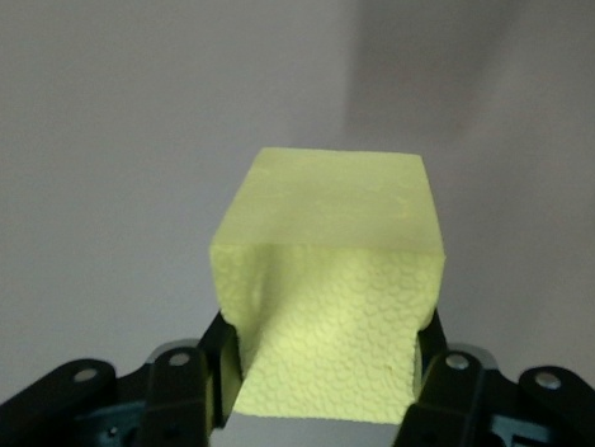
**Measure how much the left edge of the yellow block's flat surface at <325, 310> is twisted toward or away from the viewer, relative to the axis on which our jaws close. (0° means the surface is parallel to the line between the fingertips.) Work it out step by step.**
Normal (right, down, forward): (-0.14, 0.49, -0.86)
Line between the fingertips: (0.99, -0.01, -0.13)
Result: 2 degrees away from the viewer.

